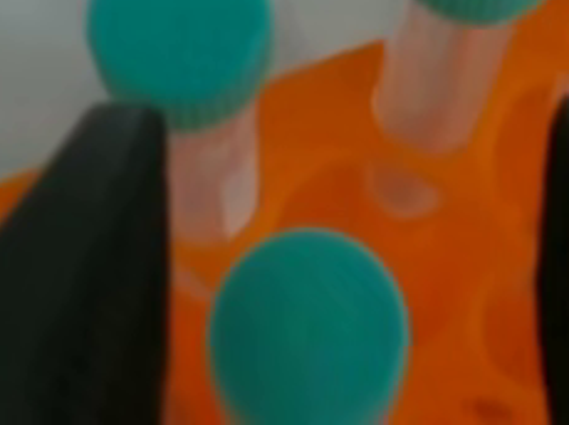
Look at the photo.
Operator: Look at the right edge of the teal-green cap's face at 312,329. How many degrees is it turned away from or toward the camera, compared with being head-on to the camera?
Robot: 1 deg away.
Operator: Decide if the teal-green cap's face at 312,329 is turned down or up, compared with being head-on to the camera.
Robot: Up.
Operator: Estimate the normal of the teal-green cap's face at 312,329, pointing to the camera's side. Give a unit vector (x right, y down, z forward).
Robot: (0.00, -0.41, -0.91)
